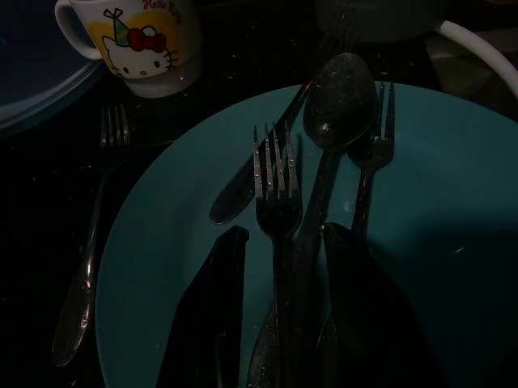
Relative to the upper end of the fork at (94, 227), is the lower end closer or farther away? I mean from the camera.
closer

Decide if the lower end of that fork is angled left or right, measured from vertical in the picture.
left

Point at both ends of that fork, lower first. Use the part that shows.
(64, 365) and (121, 105)

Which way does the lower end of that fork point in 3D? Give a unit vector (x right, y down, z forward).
x=0.12, y=0.78, z=-0.61

